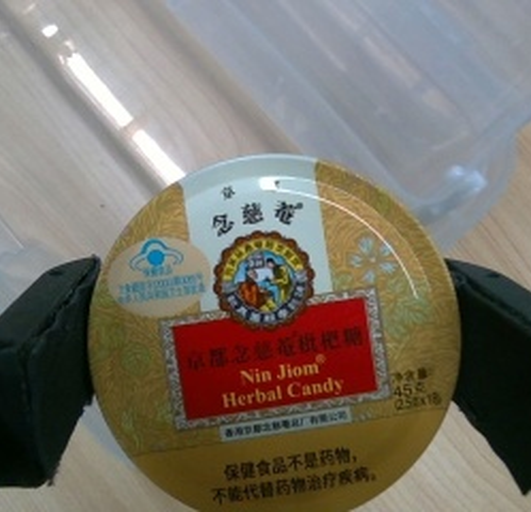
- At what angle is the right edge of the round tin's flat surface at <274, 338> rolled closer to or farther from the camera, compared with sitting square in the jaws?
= 0 deg.
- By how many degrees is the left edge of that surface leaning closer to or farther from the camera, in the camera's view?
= Closer by 6 deg.
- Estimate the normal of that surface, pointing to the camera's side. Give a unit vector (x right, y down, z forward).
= x=0.09, y=0.02, z=-1.00
